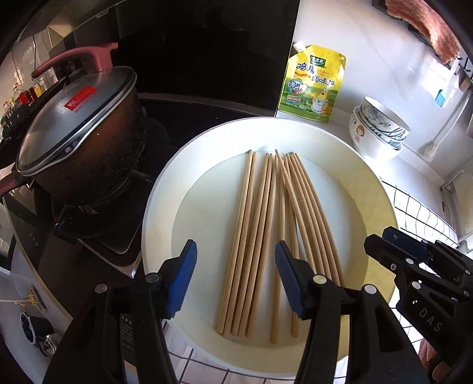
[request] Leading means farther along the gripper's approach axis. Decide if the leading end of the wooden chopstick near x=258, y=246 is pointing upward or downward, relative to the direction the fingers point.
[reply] Up.
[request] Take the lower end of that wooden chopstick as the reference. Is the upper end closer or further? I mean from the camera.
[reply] Further.
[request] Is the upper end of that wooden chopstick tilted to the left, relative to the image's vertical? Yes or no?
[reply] No.
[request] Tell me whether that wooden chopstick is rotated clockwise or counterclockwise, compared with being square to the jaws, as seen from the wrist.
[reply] CW.
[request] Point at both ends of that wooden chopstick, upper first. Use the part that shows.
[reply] x=271, y=154 and x=240, y=336
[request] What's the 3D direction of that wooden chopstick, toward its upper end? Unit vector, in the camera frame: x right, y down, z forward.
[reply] (0.20, -0.84, 0.50)
